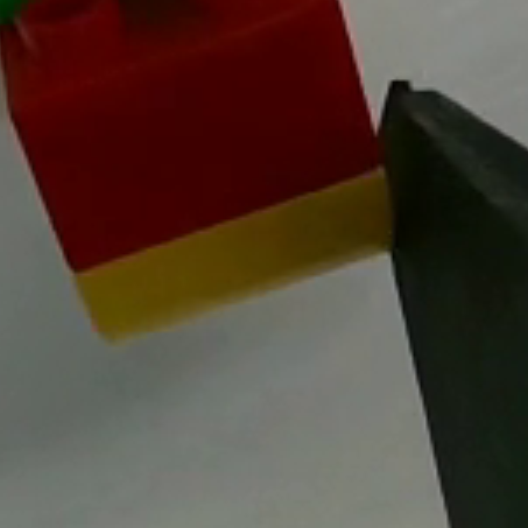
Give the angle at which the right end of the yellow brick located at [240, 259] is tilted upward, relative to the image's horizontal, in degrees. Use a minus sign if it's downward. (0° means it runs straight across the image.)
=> 18
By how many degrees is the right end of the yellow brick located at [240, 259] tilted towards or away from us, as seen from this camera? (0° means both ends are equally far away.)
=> 0 degrees
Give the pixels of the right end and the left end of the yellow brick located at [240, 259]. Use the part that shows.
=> [395, 208] and [84, 311]
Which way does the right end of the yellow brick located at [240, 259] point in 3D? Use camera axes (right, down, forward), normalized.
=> (0.95, -0.32, 0.02)
